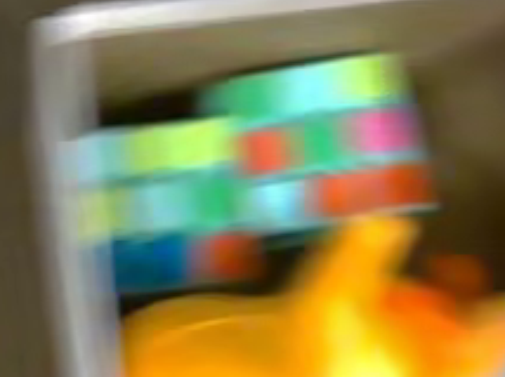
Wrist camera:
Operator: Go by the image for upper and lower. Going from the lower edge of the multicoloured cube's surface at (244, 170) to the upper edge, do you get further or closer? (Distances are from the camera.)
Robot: Further.
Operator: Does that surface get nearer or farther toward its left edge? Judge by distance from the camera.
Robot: Nearer.
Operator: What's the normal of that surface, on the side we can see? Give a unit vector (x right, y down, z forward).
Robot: x=0.29, y=-0.25, z=-0.92
